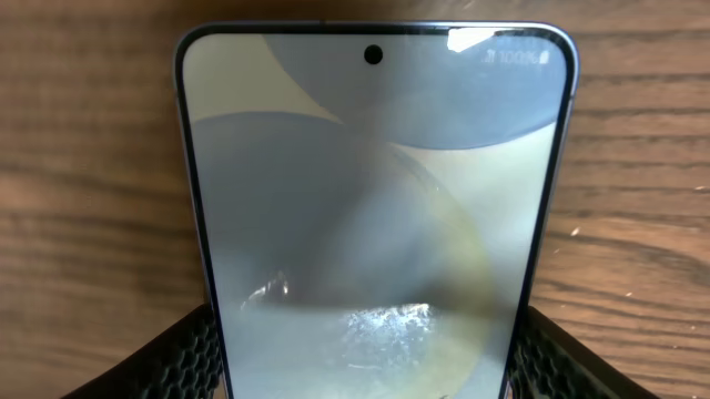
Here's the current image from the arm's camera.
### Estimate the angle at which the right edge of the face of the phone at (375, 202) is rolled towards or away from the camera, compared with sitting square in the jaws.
0°.

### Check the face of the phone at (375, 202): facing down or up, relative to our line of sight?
Down.

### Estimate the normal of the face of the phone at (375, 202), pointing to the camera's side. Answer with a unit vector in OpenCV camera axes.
x=-0.01, y=0.38, z=-0.93

